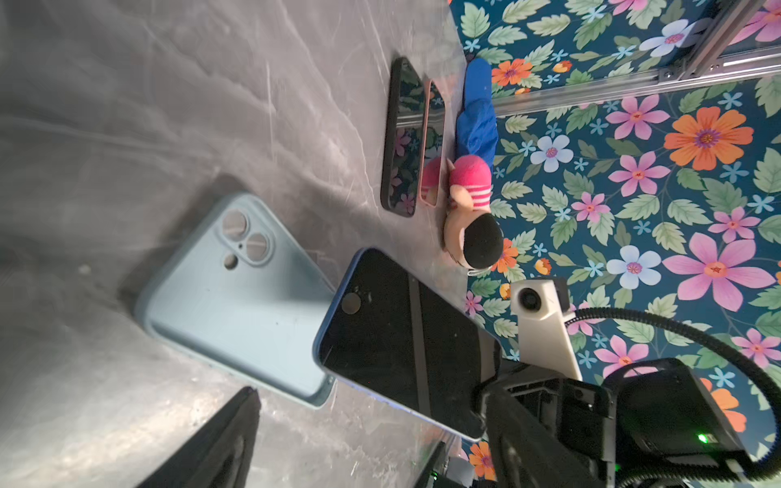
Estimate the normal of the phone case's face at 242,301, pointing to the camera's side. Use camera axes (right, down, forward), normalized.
(0.89, 0.06, -0.45)
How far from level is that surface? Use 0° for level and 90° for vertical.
0 deg
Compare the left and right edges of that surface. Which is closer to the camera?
the left edge
